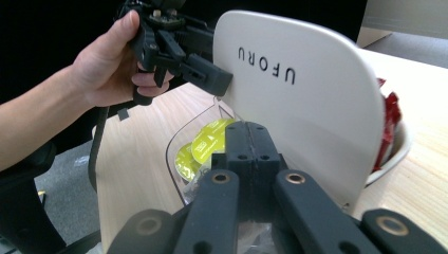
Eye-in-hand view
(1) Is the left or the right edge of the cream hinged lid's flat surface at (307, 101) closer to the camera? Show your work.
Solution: Normal (right, down, forward): [-0.88, 0.30, -0.38]
Result: Right.
